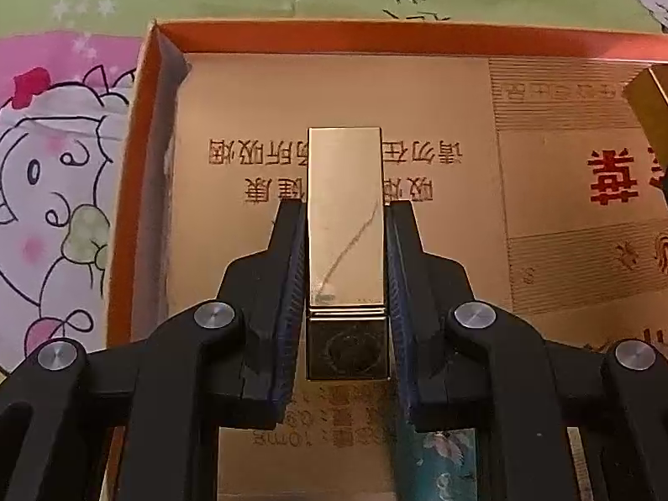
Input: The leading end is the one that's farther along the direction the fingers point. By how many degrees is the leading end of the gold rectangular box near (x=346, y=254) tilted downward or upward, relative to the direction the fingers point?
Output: 46 deg upward
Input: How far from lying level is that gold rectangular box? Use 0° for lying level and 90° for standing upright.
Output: 4 deg
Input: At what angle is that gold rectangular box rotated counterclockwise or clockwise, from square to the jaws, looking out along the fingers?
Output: 2 deg counterclockwise
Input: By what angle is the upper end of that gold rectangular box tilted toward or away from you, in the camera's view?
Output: 10 deg away from me
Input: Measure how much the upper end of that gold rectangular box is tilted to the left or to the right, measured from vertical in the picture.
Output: 2 deg to the left
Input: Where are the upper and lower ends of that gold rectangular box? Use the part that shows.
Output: (x=343, y=127) and (x=350, y=380)
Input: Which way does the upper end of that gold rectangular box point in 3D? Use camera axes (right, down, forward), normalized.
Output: (-0.02, -0.99, 0.17)
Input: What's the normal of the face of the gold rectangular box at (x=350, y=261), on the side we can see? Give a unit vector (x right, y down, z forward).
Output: (0.05, -0.20, -0.98)
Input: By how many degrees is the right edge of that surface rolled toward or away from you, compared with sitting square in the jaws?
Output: 4 deg away from me
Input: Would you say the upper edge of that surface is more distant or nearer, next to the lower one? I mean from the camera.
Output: More distant
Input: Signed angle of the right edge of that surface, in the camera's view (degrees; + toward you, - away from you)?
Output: -5
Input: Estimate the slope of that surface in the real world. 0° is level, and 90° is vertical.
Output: 2 deg
